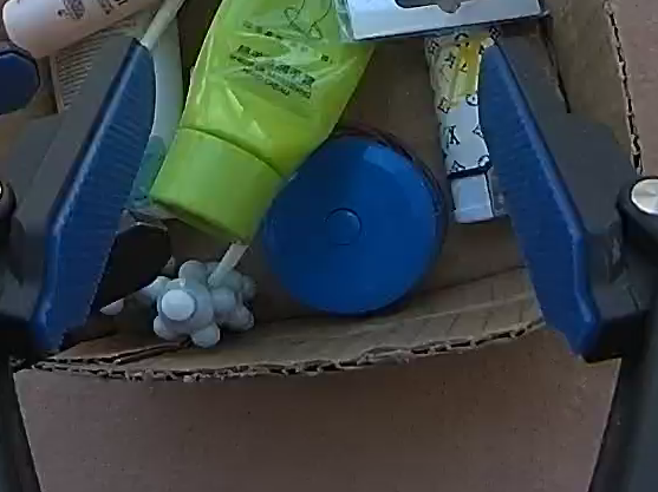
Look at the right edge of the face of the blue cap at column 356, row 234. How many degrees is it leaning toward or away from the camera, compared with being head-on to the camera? Toward by 5 degrees
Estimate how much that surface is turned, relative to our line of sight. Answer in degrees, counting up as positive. -12
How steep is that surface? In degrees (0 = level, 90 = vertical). 14 degrees
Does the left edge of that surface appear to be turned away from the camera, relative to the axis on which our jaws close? Yes
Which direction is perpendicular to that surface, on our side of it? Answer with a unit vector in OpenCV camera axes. [-0.12, 0.21, -0.97]
